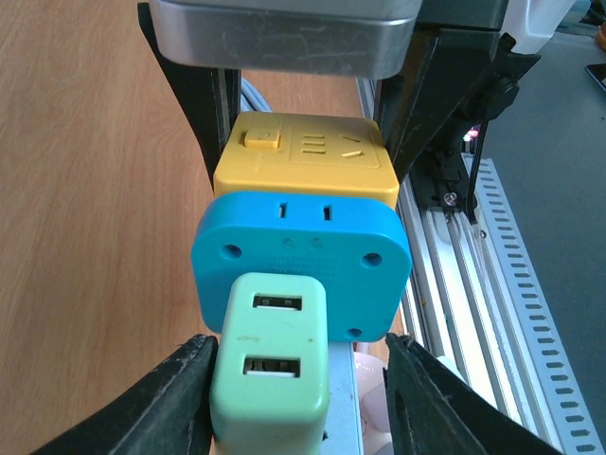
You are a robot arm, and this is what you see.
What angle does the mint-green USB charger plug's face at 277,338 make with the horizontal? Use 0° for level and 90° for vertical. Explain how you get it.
Normal (right, down, forward): [0.06, -0.76, -0.65]
Up: [0.22, -0.46, -0.86]
Result: 23 deg
